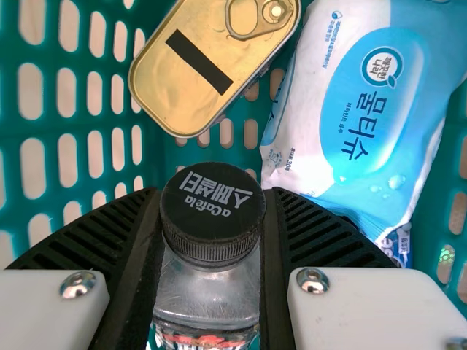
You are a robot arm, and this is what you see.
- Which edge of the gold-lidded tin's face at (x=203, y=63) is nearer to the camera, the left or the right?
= Right.
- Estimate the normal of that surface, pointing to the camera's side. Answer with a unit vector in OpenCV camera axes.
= (-0.14, 0.24, -0.96)
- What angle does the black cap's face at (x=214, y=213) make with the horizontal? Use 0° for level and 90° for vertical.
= 55°.
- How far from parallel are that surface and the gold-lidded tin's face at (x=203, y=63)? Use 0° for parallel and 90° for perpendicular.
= 55°.
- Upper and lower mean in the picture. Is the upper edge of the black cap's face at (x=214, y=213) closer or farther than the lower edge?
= Farther.
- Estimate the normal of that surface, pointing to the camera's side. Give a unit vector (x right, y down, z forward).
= (0.05, -0.64, -0.77)
